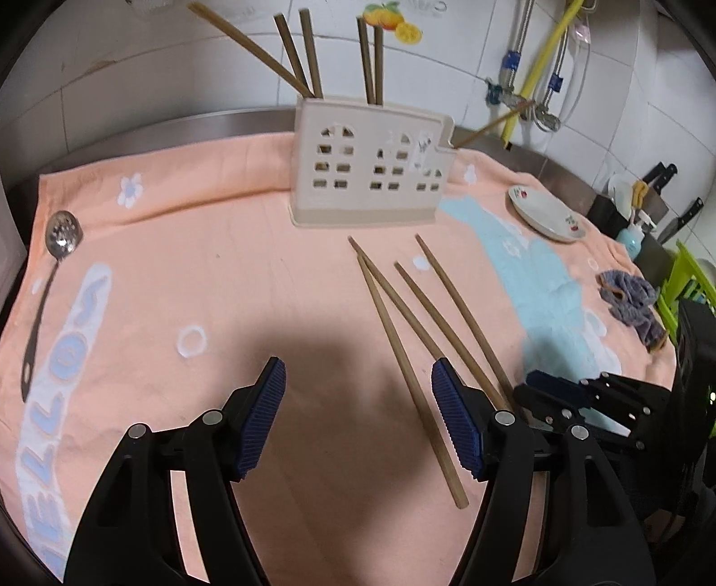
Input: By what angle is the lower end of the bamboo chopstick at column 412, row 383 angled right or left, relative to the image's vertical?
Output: 23 deg right
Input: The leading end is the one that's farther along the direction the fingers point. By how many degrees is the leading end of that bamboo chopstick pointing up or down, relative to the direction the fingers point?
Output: 34 deg up
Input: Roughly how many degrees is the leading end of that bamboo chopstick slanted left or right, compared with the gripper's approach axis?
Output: 19 deg left
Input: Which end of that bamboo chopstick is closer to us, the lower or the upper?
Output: The lower end
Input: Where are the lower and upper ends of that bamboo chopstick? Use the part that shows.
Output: column 463, row 508 and column 358, row 255
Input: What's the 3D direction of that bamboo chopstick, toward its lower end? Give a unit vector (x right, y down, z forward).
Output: (0.28, 0.73, -0.62)
